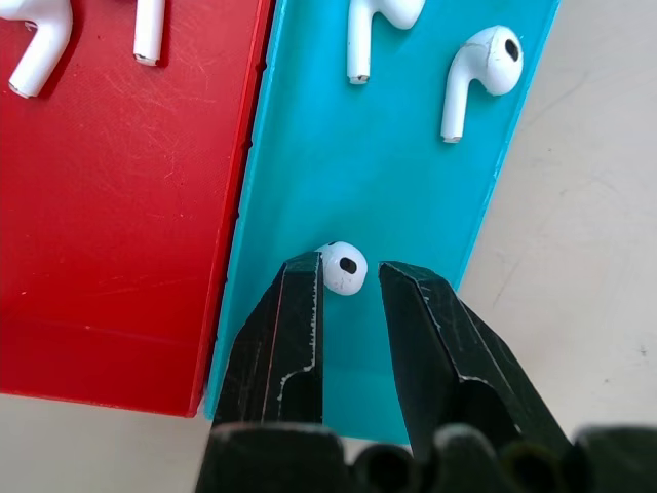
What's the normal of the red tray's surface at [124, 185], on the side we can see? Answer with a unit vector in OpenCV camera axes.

(0.12, 0.29, -0.95)

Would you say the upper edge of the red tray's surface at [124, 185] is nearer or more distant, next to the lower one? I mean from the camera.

Nearer.

